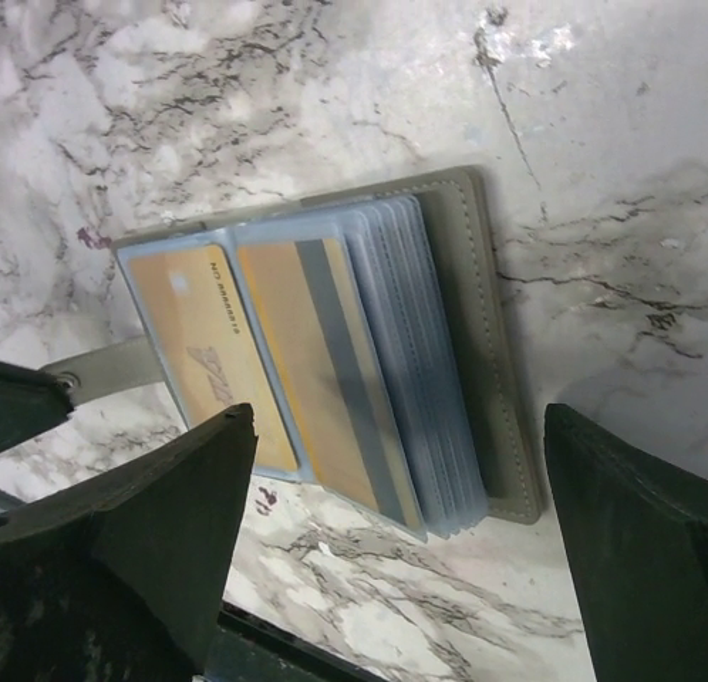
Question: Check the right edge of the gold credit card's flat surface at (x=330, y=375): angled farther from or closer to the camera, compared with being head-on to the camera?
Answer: closer to the camera

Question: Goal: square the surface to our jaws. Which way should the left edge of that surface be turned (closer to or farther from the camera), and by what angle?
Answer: turn it closer to the camera by 41°

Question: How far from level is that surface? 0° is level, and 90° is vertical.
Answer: 12°

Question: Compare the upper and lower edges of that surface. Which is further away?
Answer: the lower edge

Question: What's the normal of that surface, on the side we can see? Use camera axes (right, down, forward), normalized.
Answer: (-0.73, 0.39, -0.56)

